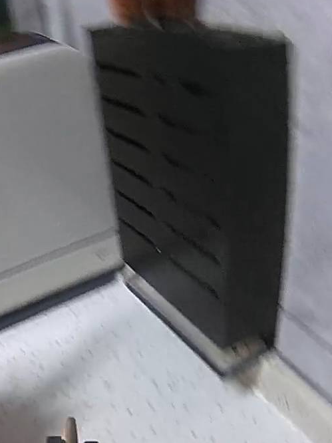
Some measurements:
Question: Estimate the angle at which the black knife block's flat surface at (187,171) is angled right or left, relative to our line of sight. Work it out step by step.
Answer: Normal (right, down, forward): [-0.82, 0.32, -0.48]
Result: left by 56 degrees

